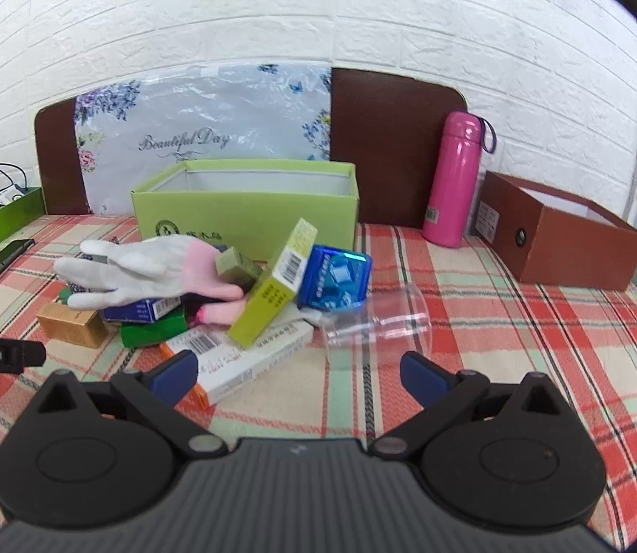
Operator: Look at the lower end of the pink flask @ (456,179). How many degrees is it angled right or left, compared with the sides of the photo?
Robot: Left by 13°.
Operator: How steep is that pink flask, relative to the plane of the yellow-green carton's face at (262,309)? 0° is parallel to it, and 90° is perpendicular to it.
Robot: 5°.
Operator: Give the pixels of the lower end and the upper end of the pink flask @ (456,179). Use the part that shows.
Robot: (438,245) and (469,113)
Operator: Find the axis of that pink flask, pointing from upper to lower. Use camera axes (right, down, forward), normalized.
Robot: x=-0.20, y=0.91, z=0.36
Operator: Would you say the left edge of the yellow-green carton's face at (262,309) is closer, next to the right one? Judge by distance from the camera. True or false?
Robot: False.
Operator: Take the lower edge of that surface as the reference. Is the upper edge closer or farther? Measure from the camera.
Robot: Closer.
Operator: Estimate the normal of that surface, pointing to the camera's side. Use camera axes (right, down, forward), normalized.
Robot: x=-0.23, y=0.40, z=-0.88
